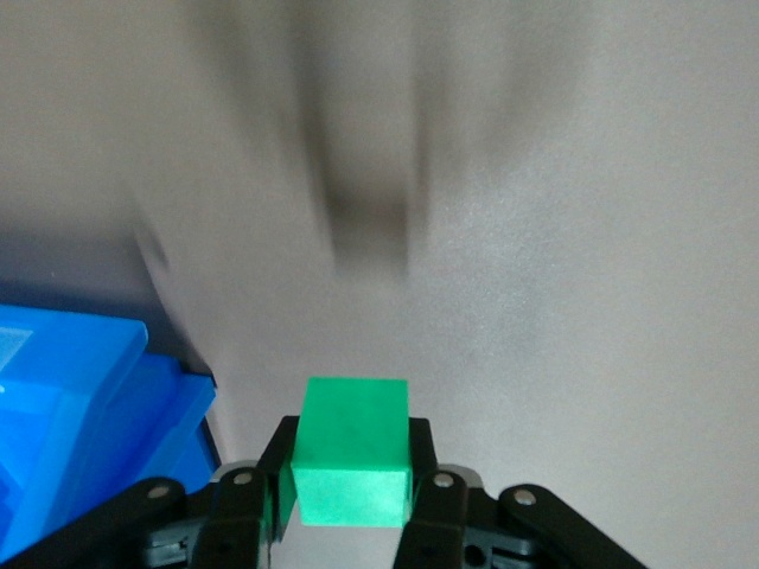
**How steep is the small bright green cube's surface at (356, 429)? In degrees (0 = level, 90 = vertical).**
87 degrees

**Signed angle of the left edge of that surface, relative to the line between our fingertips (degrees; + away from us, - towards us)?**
0

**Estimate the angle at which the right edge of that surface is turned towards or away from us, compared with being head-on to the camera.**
4 degrees towards

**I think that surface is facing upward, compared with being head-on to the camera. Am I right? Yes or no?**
Yes

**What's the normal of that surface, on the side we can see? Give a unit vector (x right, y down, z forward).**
[-0.02, -0.85, -0.53]

